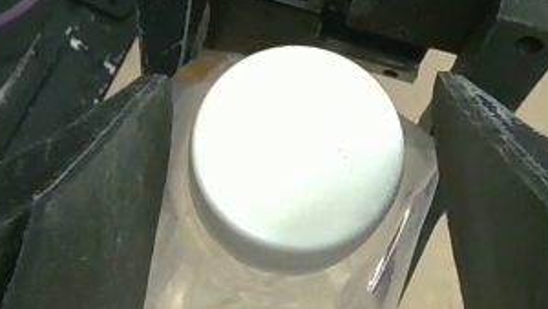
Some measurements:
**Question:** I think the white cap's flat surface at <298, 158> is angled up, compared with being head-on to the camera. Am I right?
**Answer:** Yes

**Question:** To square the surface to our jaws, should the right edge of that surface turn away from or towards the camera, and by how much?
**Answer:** Turn it towards the camera by 7 degrees

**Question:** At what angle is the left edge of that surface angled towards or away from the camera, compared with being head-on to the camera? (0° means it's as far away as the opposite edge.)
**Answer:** Towards by 7 degrees

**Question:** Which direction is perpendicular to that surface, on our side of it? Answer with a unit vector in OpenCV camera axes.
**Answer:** x=0.08, y=-0.23, z=-0.97

